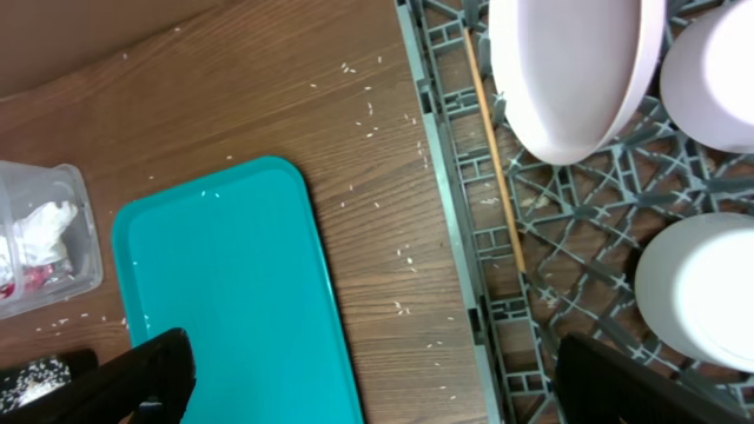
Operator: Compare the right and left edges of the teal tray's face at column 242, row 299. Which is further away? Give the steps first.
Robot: Normal (right, down, forward): (-0.28, 0.00, -0.96)
Result: Left.
